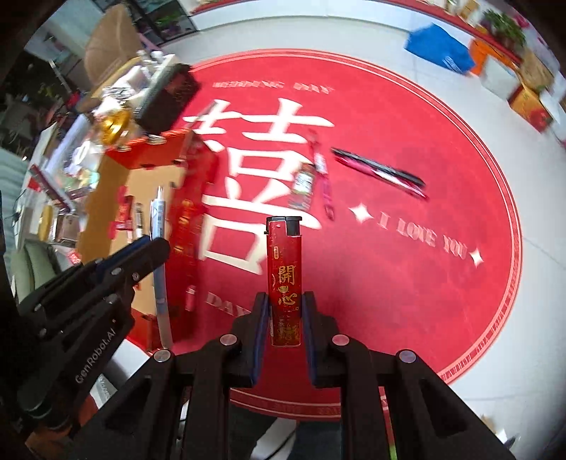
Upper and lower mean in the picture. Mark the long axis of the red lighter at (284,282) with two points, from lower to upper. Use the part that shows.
(286,347) and (283,216)

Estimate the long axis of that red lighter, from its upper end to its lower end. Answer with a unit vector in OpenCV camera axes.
x=0.02, y=1.00, z=-0.02

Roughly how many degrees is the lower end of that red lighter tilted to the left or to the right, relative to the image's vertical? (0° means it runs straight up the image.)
to the right by 1°

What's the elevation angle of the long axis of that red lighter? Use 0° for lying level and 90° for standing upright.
11°

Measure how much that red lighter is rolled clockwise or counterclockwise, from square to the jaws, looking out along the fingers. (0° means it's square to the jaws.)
counterclockwise by 1°

